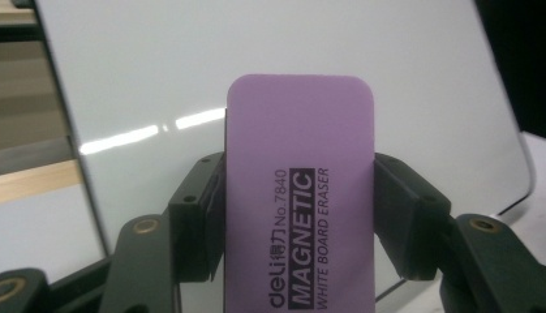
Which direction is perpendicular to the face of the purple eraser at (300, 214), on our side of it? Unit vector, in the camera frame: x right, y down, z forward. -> (0.04, -0.14, -0.99)
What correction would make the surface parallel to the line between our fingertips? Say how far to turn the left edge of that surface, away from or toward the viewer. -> turn it 2 degrees away from the viewer
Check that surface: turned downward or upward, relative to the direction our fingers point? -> up
